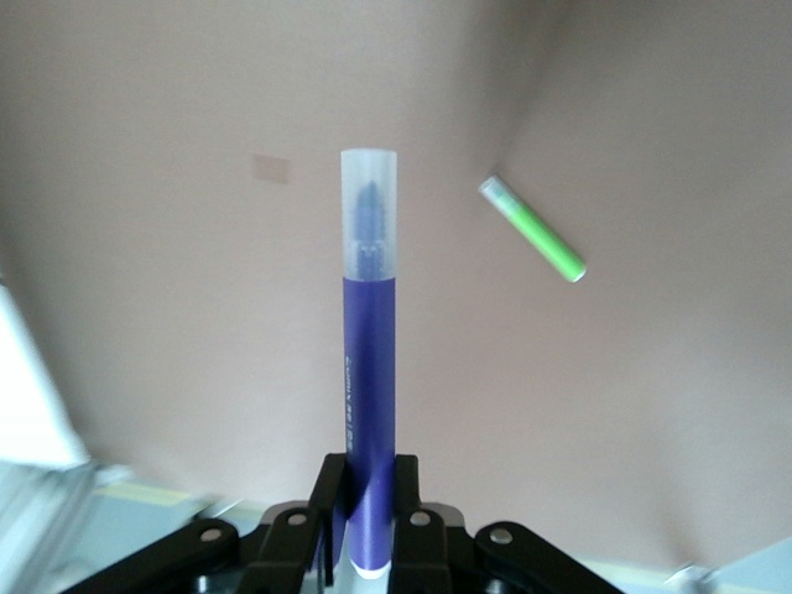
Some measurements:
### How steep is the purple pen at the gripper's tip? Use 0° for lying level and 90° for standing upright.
33 degrees.

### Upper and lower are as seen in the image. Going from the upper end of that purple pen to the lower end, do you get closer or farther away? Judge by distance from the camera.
Farther away.

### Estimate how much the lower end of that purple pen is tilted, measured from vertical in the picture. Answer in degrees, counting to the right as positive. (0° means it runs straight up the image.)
1

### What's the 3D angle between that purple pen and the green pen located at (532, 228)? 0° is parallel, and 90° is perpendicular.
52 degrees.

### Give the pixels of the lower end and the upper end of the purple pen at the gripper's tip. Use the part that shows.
(372, 578) and (368, 149)

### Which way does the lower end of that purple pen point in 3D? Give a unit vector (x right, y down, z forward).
(0.00, 0.98, 0.17)

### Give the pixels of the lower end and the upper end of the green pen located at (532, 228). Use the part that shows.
(581, 277) and (485, 181)

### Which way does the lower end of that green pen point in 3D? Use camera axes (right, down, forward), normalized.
(0.73, 0.56, 0.39)

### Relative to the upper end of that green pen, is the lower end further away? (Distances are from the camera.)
Yep.

